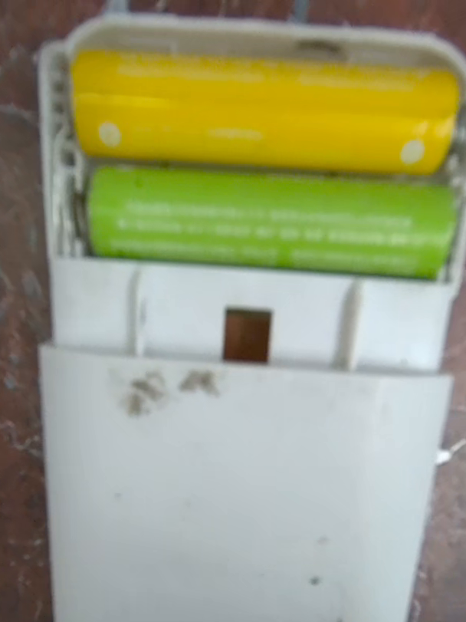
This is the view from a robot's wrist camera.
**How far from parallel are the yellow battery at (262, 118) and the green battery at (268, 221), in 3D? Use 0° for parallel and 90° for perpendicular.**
1 deg

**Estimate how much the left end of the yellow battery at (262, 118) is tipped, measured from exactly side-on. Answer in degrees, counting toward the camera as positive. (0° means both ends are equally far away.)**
2

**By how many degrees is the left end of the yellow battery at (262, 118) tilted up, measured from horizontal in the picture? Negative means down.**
6

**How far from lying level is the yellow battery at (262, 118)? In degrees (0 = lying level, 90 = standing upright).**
2 deg

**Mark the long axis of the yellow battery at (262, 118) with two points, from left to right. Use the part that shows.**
(72, 100) and (452, 137)

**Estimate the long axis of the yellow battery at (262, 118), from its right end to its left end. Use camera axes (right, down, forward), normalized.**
[-1.00, -0.08, -0.01]

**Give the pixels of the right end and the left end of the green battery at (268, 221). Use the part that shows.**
(454, 238) and (87, 205)

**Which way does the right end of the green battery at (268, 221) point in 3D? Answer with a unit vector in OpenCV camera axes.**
[1.00, 0.08, -0.01]

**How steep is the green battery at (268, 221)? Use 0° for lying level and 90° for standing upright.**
1 deg

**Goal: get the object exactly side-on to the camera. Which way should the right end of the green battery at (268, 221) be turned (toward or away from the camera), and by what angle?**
turn it toward the camera by 3 deg

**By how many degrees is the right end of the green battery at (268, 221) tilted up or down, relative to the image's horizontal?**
down by 5 deg

